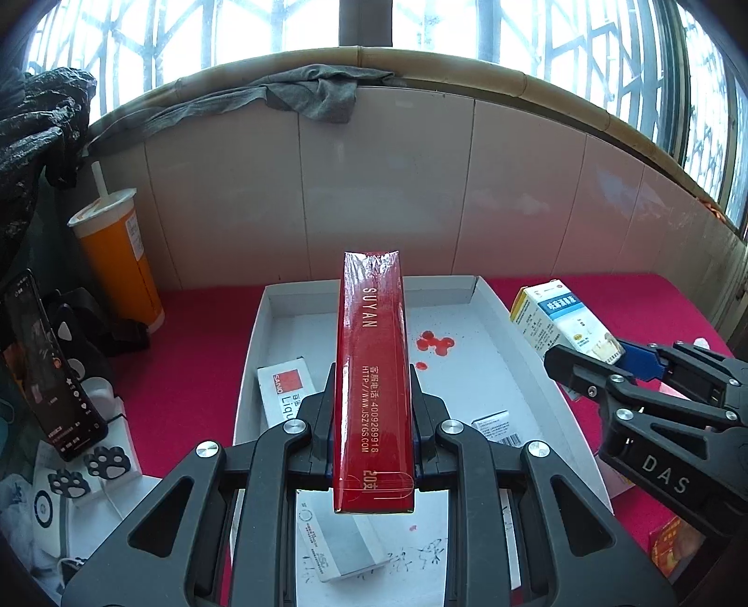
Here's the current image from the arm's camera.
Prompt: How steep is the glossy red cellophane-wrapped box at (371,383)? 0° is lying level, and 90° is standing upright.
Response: 19°

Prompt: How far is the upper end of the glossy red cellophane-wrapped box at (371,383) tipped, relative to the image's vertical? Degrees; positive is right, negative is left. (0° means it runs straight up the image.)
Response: -1

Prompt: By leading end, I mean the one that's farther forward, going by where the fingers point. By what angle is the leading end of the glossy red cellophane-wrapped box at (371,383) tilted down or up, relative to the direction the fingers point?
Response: Up by 43°

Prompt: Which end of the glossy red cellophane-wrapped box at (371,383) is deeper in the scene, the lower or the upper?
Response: Upper

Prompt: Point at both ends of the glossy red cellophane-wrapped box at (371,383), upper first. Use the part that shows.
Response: (370,251) and (373,513)

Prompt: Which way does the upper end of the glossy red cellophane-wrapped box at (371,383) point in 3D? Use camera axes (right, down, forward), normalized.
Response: [-0.02, -0.85, 0.53]

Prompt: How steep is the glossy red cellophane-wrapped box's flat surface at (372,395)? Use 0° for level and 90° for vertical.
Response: 19°

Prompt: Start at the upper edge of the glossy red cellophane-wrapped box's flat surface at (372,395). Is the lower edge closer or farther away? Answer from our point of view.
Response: Closer

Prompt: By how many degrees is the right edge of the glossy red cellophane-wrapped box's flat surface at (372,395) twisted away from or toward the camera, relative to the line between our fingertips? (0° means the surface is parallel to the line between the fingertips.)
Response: Away by 5°

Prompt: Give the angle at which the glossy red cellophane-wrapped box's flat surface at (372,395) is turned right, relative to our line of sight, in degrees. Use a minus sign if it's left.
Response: 6

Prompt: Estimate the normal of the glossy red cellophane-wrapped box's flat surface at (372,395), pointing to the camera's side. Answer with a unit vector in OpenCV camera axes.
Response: [0.11, -0.53, -0.84]

